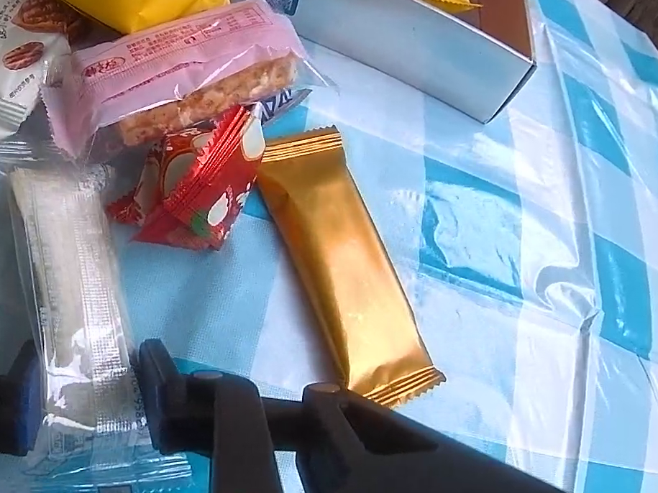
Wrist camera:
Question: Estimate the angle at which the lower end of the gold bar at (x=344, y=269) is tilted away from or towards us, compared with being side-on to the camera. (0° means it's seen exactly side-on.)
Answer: 11° towards.

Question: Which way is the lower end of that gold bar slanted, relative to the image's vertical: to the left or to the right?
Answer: Right.

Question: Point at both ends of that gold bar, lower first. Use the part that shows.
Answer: (x=400, y=406) and (x=277, y=136)

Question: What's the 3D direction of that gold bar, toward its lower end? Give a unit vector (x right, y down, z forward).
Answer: (0.43, 0.87, -0.22)

